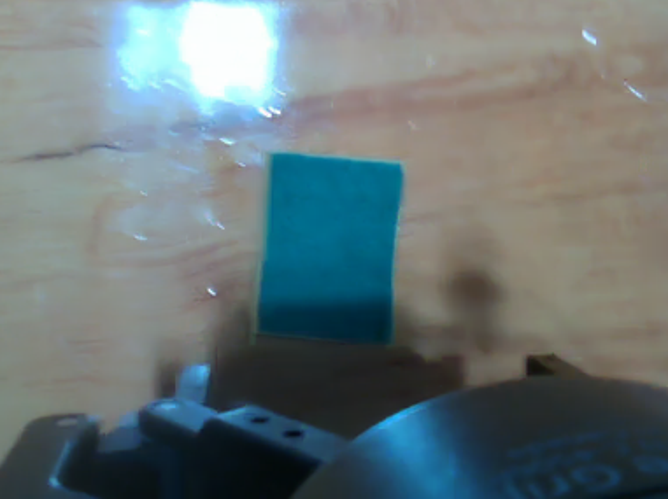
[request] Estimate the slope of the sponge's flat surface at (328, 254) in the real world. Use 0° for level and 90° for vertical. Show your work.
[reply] Normal (right, down, forward): [0.15, 0.10, -0.98]
Up: [0.15, 0.11, -0.98]
Result: 1°
